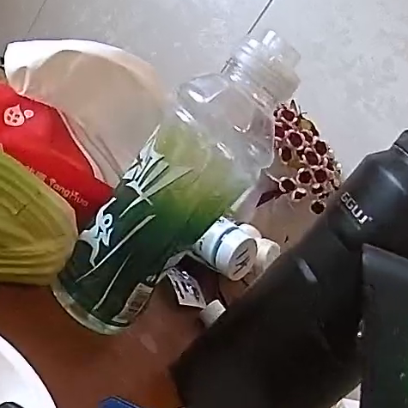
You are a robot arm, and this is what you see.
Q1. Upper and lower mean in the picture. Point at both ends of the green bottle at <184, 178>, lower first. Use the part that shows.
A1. <77, 319> and <280, 36>

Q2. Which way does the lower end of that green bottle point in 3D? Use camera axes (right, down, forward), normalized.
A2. [-0.63, 0.77, 0.13]

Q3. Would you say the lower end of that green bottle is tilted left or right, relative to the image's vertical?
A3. left

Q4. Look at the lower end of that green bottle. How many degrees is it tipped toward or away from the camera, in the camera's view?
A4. away from the camera by 7 degrees

